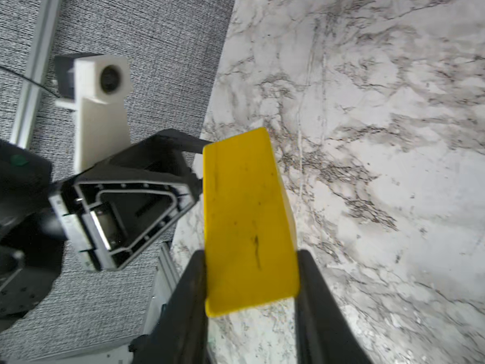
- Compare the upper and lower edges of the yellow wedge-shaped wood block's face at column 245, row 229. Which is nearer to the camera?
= lower
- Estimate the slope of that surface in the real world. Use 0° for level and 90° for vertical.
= 44°
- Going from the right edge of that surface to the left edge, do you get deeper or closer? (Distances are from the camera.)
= deeper
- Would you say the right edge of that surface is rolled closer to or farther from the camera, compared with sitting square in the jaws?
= closer
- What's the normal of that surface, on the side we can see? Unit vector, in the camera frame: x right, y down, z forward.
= x=-0.26, y=-0.47, z=-0.84
